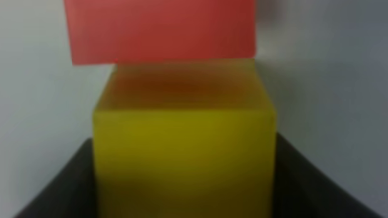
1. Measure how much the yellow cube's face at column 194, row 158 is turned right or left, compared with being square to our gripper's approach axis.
3 degrees left
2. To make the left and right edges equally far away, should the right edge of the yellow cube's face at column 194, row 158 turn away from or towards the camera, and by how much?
turn it 3 degrees towards the camera
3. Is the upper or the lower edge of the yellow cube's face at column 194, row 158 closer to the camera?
upper
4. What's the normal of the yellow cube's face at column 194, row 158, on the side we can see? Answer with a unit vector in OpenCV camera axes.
[0.05, 0.32, -0.95]
